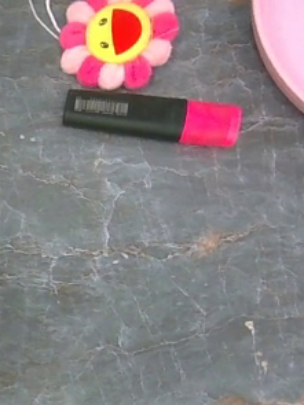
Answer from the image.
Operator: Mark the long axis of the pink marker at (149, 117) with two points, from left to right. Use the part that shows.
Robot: (65, 105) and (240, 129)
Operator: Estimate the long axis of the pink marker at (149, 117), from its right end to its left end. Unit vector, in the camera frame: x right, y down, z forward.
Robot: x=-0.96, y=-0.21, z=-0.17
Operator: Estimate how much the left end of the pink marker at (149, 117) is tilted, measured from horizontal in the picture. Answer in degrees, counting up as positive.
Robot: 8
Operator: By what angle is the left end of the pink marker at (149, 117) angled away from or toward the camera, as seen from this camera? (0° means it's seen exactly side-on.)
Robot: 8 deg toward
